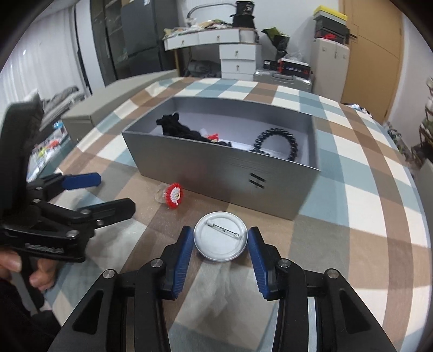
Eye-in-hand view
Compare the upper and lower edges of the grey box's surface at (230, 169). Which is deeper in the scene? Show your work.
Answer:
Normal (right, down, forward): [-0.39, 0.67, -0.63]
Result: lower
